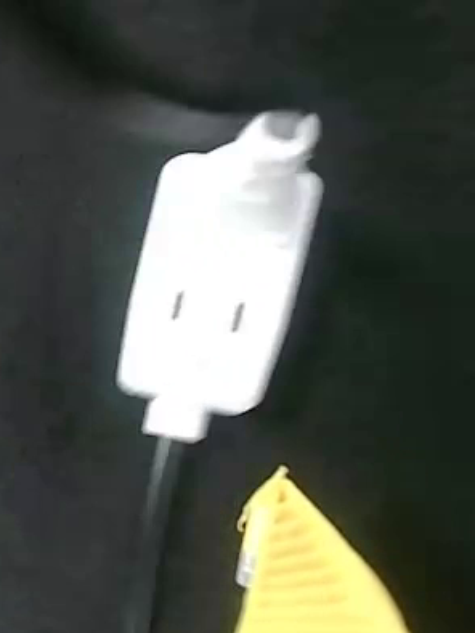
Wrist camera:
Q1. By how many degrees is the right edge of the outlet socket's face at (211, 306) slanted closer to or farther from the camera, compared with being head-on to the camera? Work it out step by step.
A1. Normal (right, down, forward): x=0.09, y=-0.03, z=-1.00
Result: 3 degrees farther from the camera.

